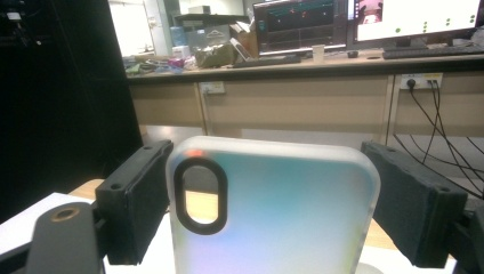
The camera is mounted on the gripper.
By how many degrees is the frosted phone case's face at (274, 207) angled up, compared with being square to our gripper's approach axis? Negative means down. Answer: -1
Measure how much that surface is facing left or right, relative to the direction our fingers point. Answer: Left by 3 degrees.
